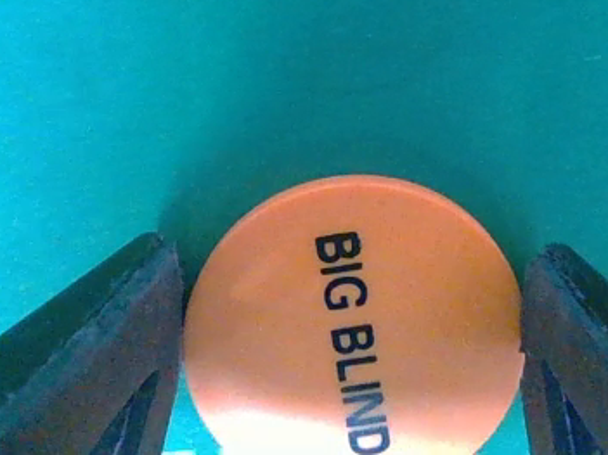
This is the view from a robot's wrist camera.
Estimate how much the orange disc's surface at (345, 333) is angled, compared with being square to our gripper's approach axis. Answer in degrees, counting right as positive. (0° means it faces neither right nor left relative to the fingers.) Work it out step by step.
Normal (right, down, forward): x=-0.03, y=0.35, z=-0.94
Fingers: x=0.08, y=-0.66, z=0.75
Result: 4
